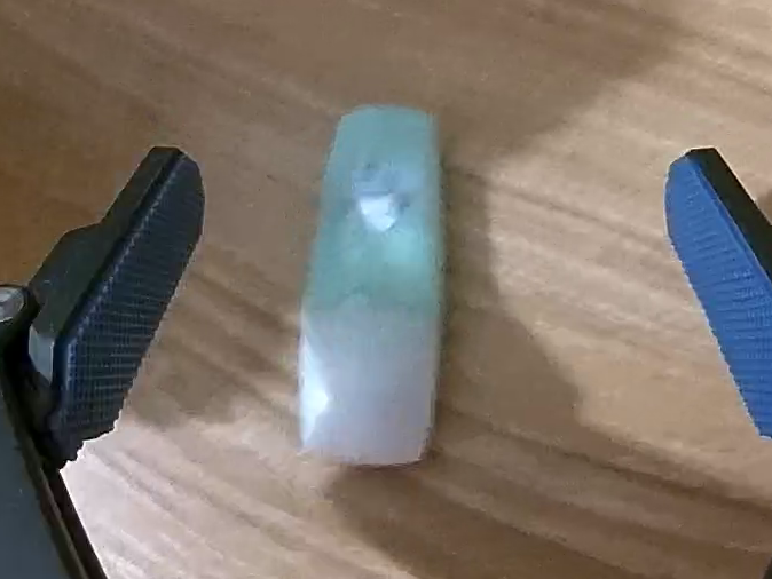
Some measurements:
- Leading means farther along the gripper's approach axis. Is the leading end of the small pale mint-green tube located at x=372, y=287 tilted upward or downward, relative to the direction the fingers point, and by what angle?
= Upward by 35 deg
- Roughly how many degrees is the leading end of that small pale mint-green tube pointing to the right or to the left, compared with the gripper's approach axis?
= To the right by 1 deg
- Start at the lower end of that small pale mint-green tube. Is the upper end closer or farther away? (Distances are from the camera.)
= Farther away
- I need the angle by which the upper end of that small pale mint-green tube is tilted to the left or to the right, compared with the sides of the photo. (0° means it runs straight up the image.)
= To the right by 3 deg
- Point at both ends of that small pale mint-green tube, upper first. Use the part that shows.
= x=381, y=104 and x=365, y=466
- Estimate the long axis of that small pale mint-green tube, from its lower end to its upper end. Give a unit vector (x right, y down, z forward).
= [0.04, -0.96, 0.27]
